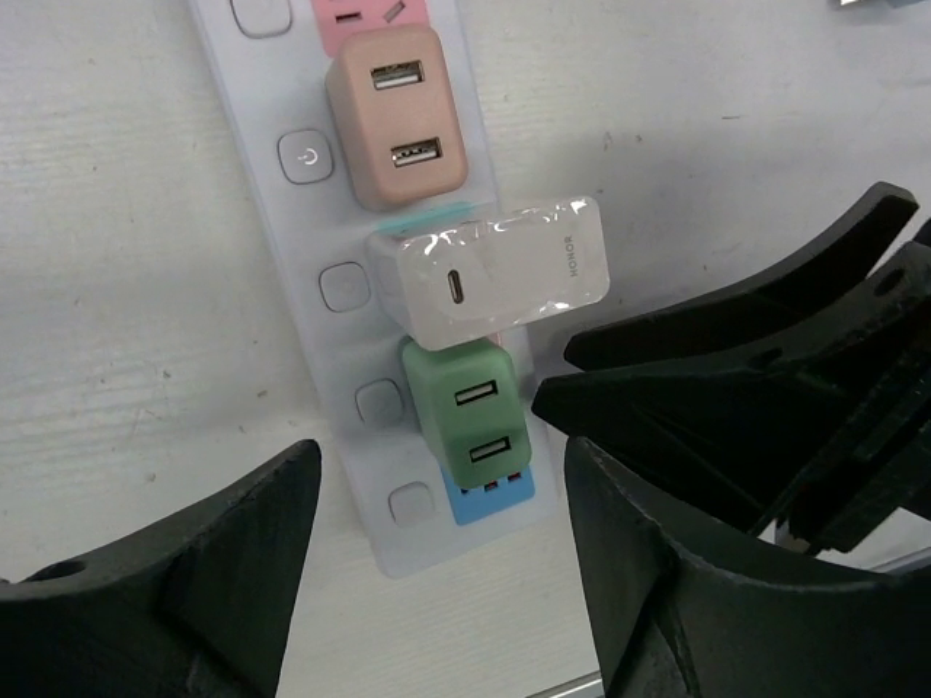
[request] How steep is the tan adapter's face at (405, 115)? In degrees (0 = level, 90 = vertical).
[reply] 5 degrees.
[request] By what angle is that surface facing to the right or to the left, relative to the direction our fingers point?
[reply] 16 degrees right.
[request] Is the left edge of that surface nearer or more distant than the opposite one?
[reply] Nearer.
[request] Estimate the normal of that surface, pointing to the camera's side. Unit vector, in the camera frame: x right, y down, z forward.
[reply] (0.24, 0.30, -0.92)
